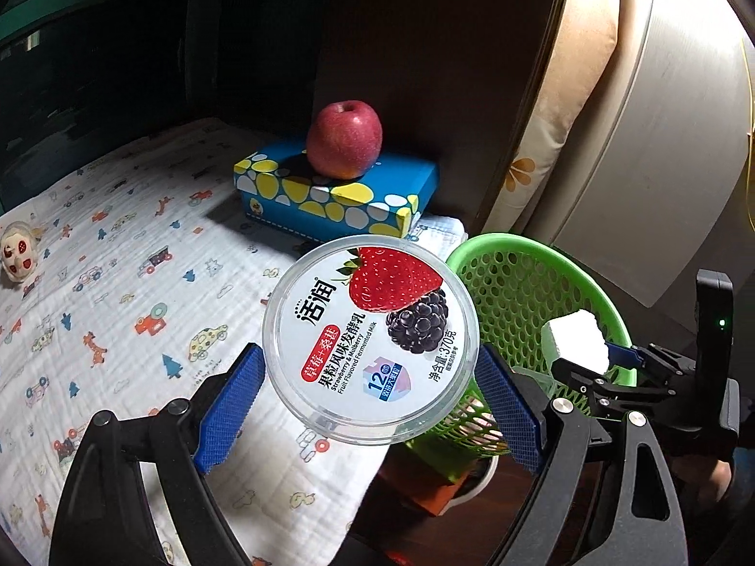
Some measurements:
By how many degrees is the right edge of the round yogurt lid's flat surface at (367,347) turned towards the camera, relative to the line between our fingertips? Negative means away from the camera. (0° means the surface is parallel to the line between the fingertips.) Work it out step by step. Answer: Normal (right, down, forward): [0.05, -0.38, -0.92]
Line between the fingertips: [1.00, 0.00, 0.05]
Result: 0
